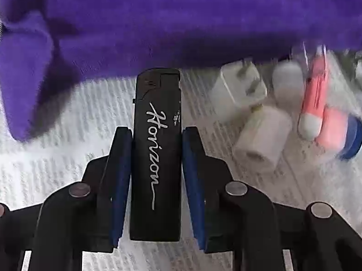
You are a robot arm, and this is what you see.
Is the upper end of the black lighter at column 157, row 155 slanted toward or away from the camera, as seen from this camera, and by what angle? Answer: 11 deg away
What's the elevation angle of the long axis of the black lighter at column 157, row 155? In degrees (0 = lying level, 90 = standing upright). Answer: 6 deg
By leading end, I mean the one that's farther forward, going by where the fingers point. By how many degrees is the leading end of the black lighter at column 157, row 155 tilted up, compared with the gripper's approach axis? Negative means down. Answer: 46
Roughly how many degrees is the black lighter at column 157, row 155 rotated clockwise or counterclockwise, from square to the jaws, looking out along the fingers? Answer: 1 deg clockwise
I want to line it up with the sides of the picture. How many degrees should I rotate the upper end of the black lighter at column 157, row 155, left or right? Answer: turn it 1 deg left
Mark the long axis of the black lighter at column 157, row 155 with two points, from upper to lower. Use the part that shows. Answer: column 158, row 68 and column 156, row 242
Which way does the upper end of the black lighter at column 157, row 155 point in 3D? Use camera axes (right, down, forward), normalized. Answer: x=-0.02, y=-0.97, z=0.24
